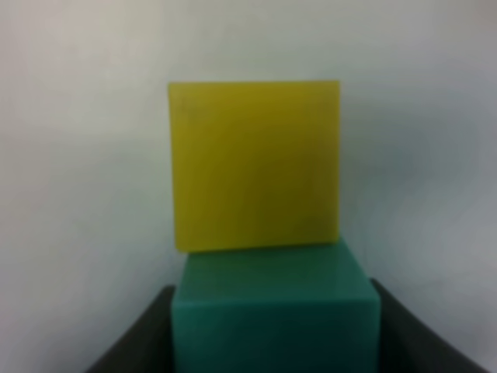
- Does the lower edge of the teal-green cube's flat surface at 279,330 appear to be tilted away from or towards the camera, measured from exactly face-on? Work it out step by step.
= Normal (right, down, forward): [0.02, 0.19, -0.98]
Result: away
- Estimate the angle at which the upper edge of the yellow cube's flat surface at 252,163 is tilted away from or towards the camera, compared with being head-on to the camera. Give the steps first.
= Normal (right, down, forward): [0.16, 0.16, -0.97]
Result: towards by 6 deg
